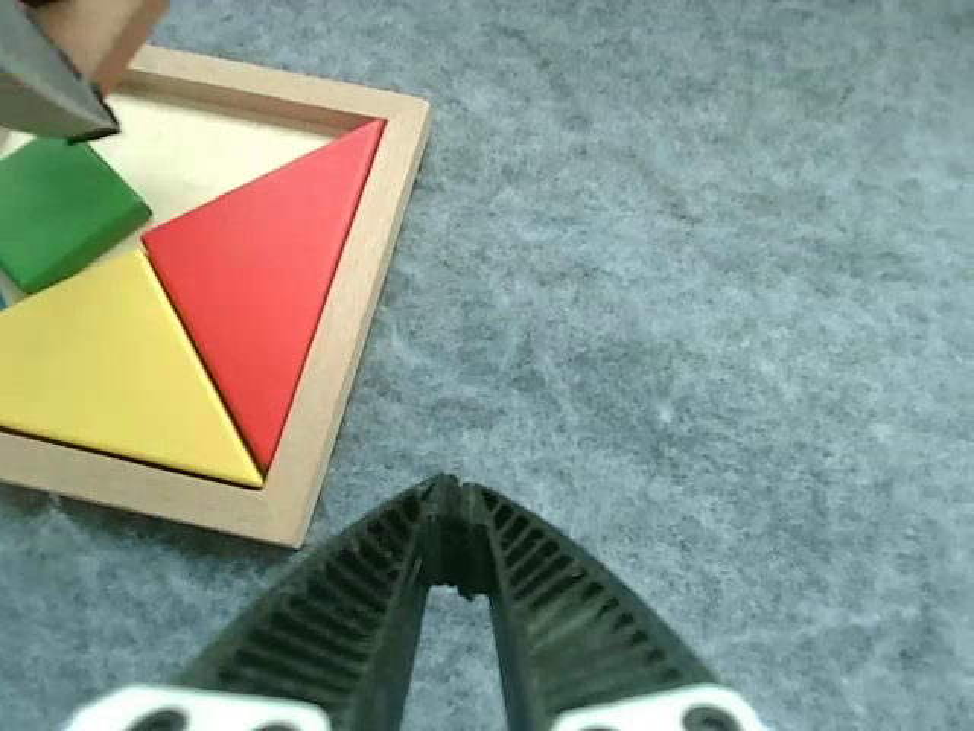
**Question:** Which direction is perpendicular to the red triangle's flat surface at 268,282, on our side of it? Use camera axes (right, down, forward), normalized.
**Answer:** (0.03, -0.35, -0.94)

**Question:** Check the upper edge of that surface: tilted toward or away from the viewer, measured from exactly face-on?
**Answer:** Away from the viewer.

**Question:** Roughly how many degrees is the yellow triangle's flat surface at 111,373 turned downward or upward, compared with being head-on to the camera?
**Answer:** 21° upward.

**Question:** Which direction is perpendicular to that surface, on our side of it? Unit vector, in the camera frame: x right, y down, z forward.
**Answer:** (0.01, -0.34, -0.94)

